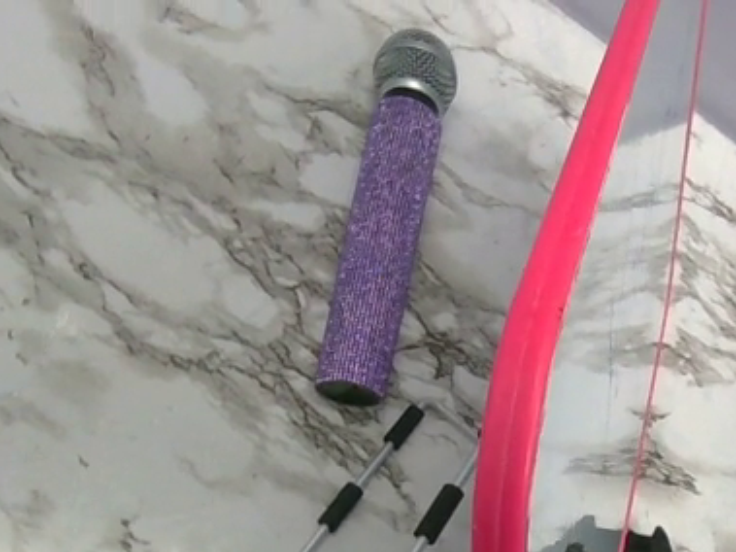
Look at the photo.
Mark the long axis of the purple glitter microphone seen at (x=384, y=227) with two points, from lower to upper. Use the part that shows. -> (x=347, y=403) and (x=425, y=31)
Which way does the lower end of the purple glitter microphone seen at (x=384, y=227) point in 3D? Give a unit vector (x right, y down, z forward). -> x=-0.20, y=0.83, z=-0.53
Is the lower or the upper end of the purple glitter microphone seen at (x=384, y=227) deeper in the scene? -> upper
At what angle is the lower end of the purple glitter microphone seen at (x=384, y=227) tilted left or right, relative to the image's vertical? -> 12° left
